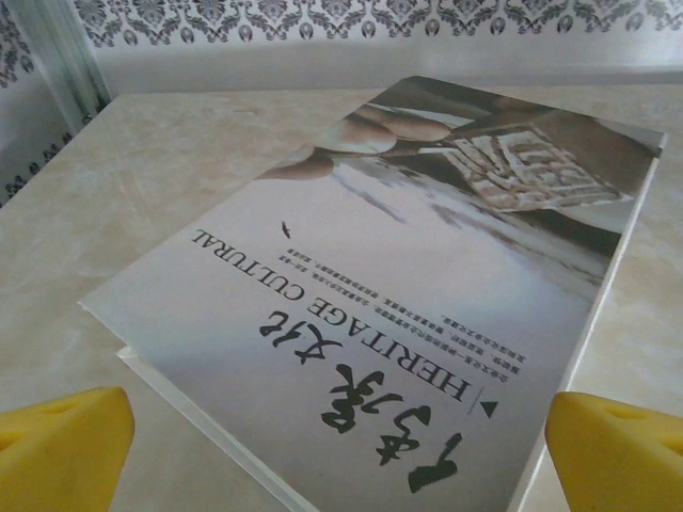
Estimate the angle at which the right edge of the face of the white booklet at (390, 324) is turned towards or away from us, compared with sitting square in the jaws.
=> 3° towards
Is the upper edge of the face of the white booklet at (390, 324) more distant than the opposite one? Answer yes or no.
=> yes
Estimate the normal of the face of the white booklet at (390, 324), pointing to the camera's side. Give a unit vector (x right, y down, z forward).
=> [-0.03, -0.71, -0.70]
